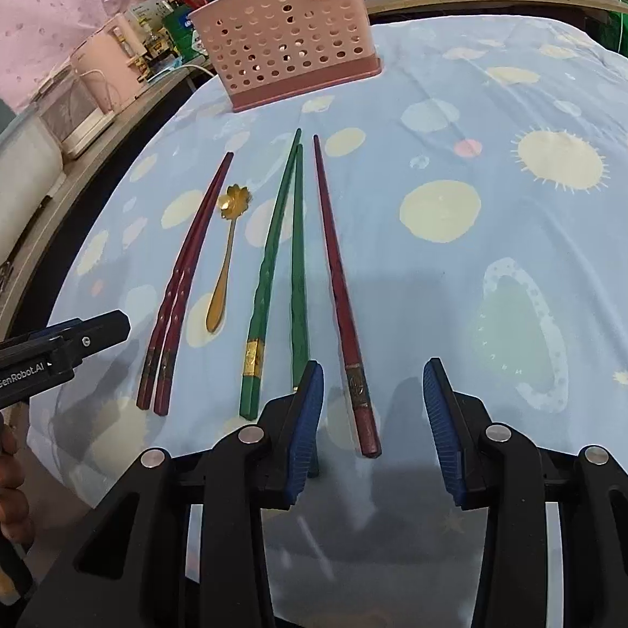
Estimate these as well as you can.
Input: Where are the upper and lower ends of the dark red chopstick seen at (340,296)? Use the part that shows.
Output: (315,134) and (372,457)
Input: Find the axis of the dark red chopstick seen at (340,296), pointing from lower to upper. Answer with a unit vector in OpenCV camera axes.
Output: (-0.10, -0.84, 0.53)
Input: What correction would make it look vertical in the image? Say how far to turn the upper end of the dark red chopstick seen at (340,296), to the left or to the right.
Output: turn it to the right by 10°
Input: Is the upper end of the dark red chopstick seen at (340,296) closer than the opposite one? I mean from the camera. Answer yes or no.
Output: no
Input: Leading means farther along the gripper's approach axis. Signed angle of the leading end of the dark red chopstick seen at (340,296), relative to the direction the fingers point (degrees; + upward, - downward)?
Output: 39
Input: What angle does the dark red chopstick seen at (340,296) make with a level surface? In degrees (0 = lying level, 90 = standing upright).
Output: 0°
